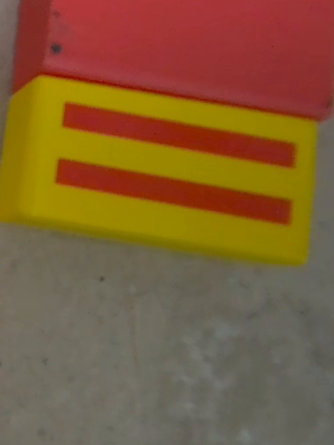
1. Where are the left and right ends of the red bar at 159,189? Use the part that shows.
56,170 and 293,213
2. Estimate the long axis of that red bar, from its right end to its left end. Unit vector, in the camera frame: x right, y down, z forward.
x=-0.77, y=-0.17, z=-0.61
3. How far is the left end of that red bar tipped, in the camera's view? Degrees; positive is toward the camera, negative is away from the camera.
37
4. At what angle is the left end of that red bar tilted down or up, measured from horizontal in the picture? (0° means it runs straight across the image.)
Up by 10°
